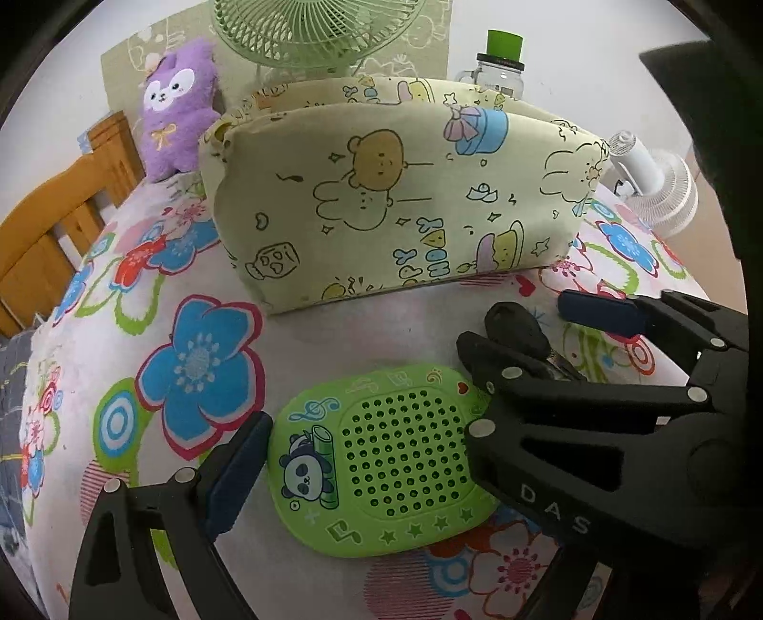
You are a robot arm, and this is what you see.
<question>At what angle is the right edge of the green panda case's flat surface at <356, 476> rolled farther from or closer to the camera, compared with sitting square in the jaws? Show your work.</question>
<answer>Normal (right, down, forward): x=0.01, y=-0.65, z=-0.76
Line between the fingertips: x=1.00, y=0.01, z=0.00
Result: 0 deg</answer>
